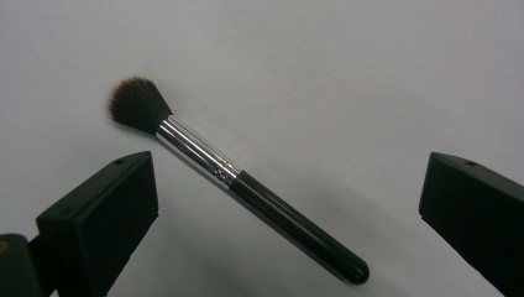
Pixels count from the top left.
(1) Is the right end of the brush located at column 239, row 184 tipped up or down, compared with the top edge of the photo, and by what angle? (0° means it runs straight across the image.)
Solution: down by 38°
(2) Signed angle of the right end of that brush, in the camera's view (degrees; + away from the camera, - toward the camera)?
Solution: -9
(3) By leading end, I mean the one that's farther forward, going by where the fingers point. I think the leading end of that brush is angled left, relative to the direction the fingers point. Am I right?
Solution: yes
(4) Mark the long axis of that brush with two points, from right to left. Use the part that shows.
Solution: column 365, row 281 and column 116, row 87
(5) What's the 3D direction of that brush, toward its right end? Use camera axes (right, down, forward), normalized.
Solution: [0.80, 0.59, -0.13]
